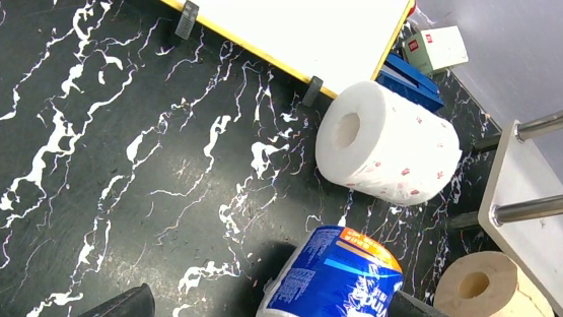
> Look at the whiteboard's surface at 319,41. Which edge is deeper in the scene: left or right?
right
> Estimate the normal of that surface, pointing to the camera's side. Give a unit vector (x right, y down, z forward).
[0.43, 0.20, -0.88]
